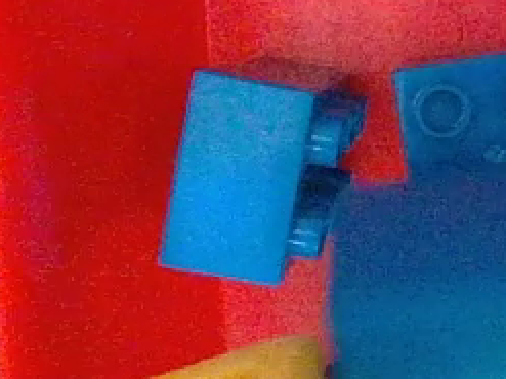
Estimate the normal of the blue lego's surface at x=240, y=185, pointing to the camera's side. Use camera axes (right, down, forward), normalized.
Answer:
x=-0.24, y=0.21, z=-0.95
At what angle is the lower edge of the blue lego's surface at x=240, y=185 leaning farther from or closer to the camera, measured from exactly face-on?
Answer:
Farther by 12 degrees
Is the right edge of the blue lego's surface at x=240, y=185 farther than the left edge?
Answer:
No
